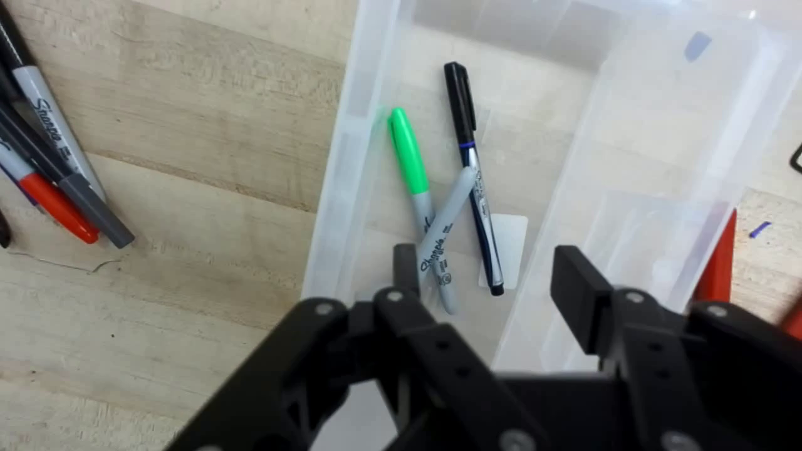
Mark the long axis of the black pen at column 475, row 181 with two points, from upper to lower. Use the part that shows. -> column 452, row 62 and column 498, row 295
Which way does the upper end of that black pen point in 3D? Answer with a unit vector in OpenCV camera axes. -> [-0.23, -0.93, -0.29]
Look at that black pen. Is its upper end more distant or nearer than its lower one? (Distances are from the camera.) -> nearer
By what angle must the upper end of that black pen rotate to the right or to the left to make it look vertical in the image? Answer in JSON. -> {"turn": "right", "degrees": 11}
